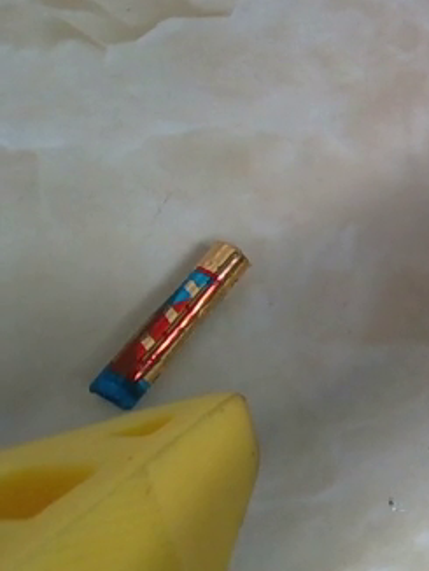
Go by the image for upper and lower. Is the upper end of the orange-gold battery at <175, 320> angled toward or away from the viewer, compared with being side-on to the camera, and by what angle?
12° away
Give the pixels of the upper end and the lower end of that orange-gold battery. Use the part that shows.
<237, 249> and <106, 400>
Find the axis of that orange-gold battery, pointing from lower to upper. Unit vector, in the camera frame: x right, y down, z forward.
[0.60, -0.76, 0.26]
